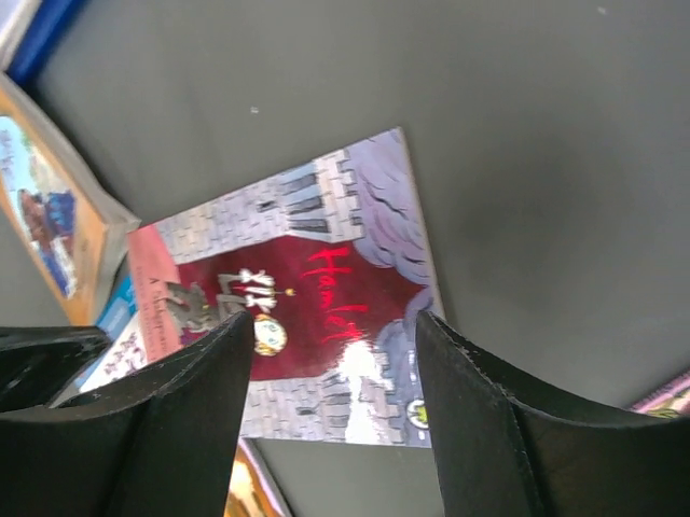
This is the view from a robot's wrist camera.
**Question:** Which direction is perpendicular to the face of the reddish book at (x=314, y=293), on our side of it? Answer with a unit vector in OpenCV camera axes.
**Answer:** (-0.51, 0.09, -0.85)

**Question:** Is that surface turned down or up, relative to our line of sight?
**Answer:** down

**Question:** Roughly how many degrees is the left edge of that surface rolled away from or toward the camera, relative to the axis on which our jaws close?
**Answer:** away from the camera by 31 degrees

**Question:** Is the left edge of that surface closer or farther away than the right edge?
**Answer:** farther away

